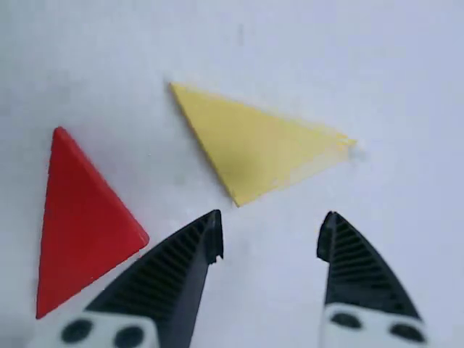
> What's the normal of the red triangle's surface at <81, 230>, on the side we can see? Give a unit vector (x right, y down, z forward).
x=0.06, y=0.24, z=-0.97
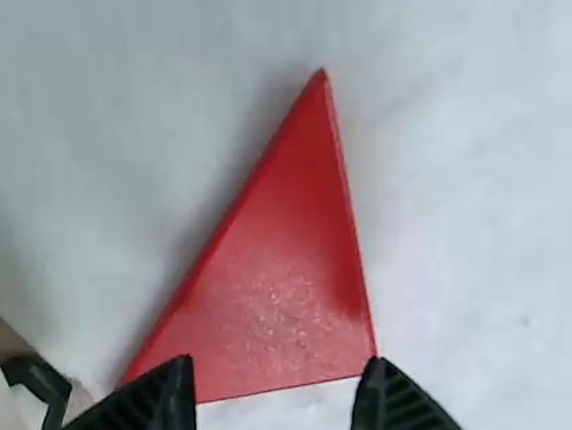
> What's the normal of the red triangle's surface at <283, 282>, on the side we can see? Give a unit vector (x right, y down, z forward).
x=0.05, y=0.30, z=-0.95
